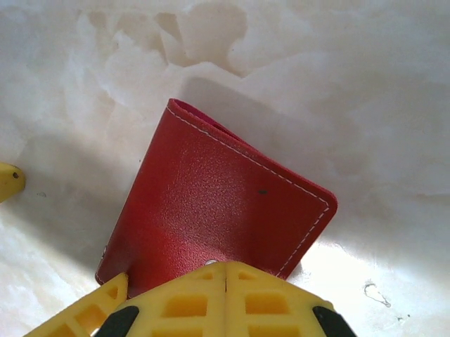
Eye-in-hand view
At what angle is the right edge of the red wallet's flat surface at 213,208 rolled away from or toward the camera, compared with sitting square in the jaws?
Toward the camera by 20 degrees
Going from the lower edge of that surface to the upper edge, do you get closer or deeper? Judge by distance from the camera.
Closer
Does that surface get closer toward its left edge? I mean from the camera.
No
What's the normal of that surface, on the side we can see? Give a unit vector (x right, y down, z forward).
x=-0.34, y=0.21, z=-0.92
